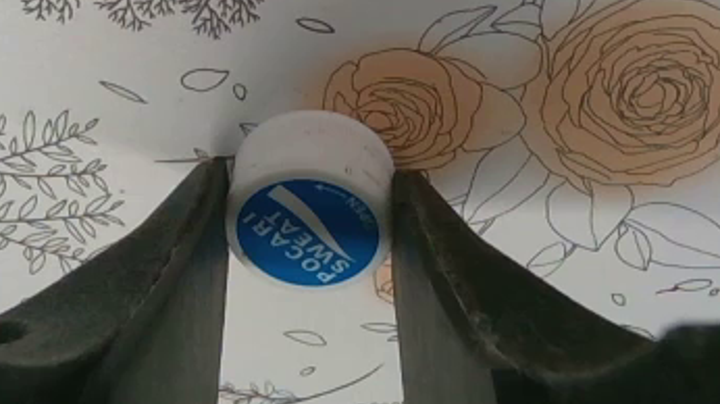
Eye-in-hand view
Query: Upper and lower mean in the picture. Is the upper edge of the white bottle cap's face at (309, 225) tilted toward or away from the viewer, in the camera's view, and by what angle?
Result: toward by 42 deg
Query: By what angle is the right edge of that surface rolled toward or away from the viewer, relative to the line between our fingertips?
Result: toward by 4 deg
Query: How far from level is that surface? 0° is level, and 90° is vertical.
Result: 2 deg
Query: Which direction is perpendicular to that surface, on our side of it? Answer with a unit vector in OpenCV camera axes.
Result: (-0.04, 0.64, -0.77)
